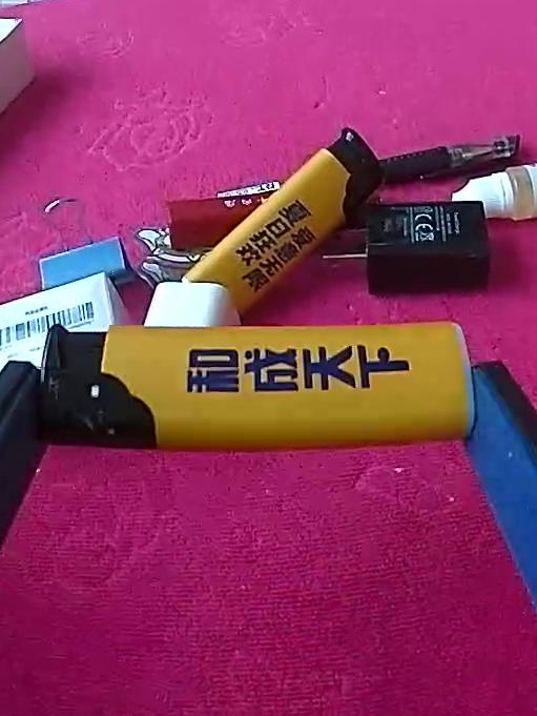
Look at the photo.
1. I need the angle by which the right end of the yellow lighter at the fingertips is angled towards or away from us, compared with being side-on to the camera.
Away by 1 degree.
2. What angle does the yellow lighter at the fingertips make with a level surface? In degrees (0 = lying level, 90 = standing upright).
9 degrees.
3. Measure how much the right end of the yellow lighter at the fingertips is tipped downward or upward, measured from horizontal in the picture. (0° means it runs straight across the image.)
Up by 1 degree.
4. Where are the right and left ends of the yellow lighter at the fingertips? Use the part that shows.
<470, 380> and <41, 385>
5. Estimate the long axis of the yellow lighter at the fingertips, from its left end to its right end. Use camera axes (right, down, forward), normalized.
(1.00, -0.01, 0.03)
